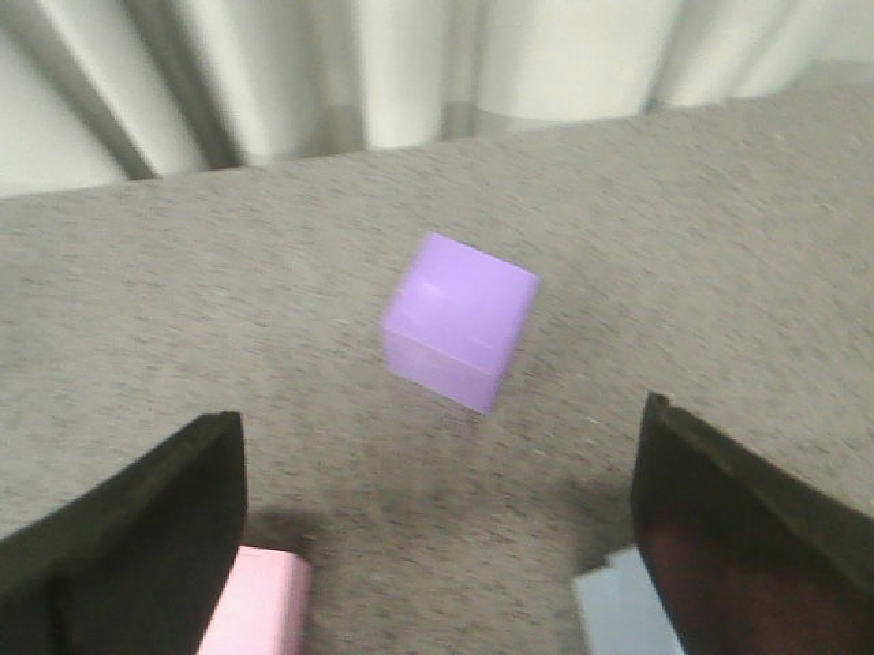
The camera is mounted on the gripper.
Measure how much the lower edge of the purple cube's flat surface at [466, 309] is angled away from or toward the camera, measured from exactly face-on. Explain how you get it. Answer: Normal (right, down, forward): (0.04, -0.40, -0.92)
Result: Toward the camera by 25°.
